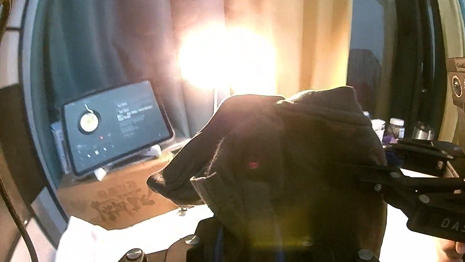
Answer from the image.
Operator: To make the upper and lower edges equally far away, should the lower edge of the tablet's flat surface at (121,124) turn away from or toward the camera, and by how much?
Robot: Turn it away from the camera by 24°
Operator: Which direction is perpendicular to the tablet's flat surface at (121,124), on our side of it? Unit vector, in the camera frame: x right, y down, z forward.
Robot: [0.51, -0.37, -0.78]
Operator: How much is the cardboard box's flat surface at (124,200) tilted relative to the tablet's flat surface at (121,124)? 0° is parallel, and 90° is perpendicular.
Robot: 36°
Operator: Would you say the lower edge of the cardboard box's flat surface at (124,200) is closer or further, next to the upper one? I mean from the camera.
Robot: Further
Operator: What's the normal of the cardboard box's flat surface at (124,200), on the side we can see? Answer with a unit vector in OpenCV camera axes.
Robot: [0.57, 0.24, -0.79]
